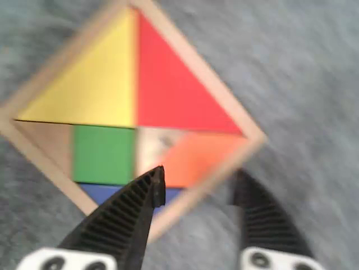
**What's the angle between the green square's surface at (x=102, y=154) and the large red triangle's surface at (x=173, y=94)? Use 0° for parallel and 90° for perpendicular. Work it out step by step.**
Normal (right, down, forward): x=0.06, y=0.11, z=-0.99
Other normal: x=0.10, y=0.09, z=-0.99
Result: 3 degrees.

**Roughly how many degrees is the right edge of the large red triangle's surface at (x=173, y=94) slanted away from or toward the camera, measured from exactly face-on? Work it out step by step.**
Normal (right, down, forward): x=0.10, y=0.09, z=-0.99
Result: 5 degrees away from the camera.

